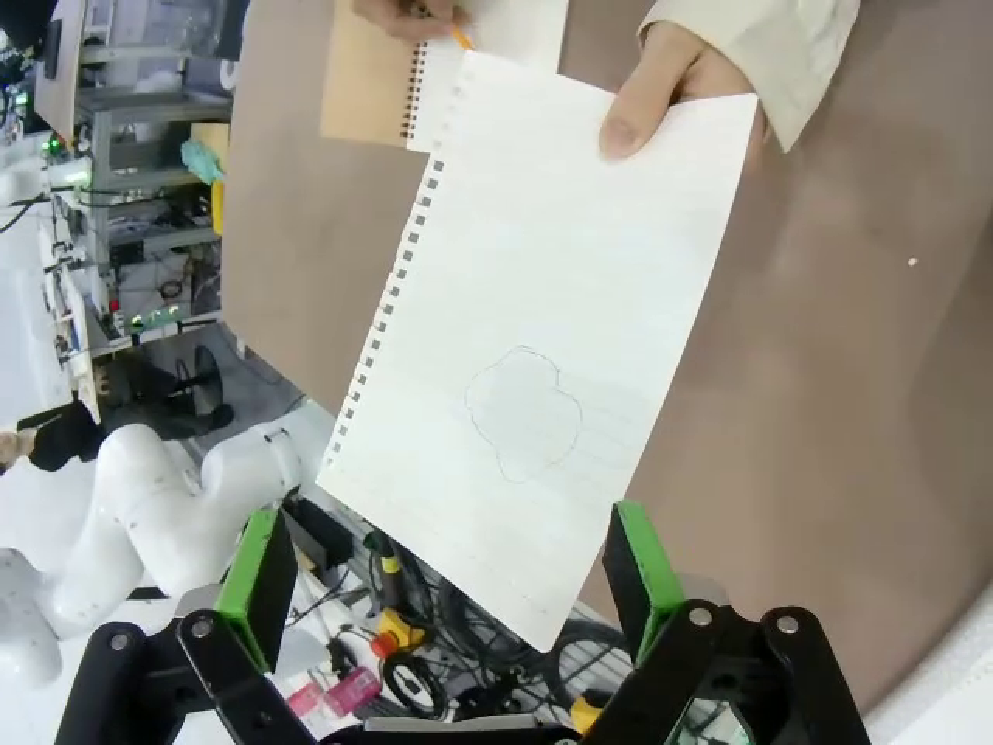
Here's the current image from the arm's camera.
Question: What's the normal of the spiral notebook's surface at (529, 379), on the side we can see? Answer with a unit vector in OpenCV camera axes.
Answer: [-0.38, -0.15, -0.91]

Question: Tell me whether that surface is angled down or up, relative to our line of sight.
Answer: up

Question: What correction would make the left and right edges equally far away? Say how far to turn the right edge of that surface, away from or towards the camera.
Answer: turn it 19 deg away from the camera

